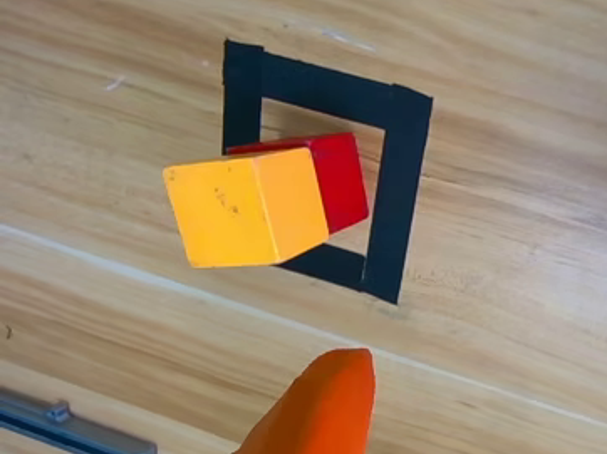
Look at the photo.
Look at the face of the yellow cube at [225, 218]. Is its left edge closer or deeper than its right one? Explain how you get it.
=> Normal (right, down, forward): x=-0.52, y=0.24, z=-0.82
Result: deeper
